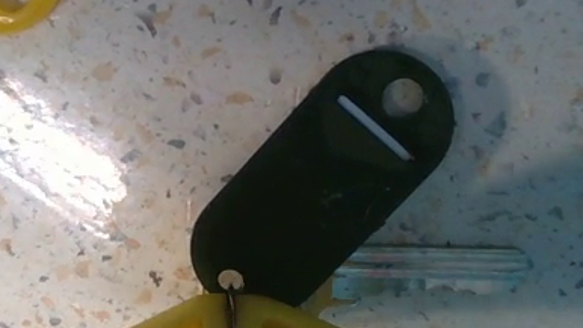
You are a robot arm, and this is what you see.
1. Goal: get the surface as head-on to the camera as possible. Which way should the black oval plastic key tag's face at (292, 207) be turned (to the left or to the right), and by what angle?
turn it right by 3 degrees
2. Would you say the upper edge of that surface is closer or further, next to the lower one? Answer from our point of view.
closer
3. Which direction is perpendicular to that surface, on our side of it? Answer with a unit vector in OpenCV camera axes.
[-0.05, 0.28, -0.96]
